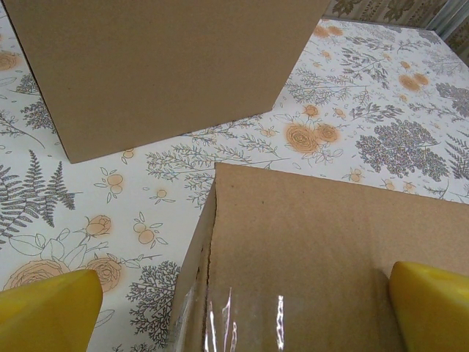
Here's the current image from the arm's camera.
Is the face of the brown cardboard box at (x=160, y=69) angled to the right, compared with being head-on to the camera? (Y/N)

Y

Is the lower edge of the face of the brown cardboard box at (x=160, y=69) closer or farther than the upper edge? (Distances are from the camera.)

farther

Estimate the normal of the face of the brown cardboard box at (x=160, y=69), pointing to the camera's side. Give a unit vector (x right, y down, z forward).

x=0.48, y=0.82, z=-0.32

